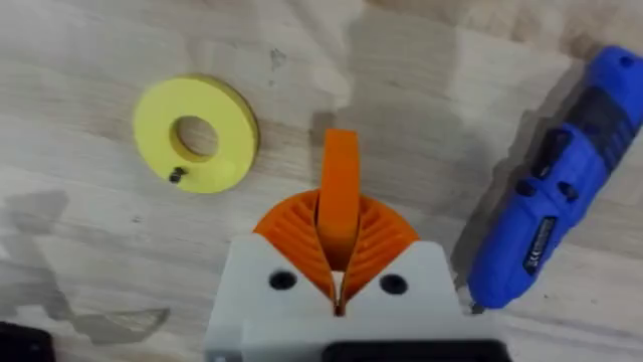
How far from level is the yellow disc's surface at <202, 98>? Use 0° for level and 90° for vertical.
1 degree
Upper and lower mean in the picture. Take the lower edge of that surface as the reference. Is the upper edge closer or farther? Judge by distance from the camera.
Closer
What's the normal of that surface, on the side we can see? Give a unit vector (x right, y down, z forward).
x=-0.05, y=0.49, z=-0.87
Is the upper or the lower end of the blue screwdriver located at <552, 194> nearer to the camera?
The upper end
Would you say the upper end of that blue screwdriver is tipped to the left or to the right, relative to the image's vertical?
To the right
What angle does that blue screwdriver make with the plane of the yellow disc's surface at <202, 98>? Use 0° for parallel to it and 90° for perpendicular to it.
4 degrees
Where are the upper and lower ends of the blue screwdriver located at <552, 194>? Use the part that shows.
<641, 52> and <476, 314>
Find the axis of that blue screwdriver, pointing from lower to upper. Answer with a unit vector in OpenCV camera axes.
x=0.29, y=-0.87, z=-0.41
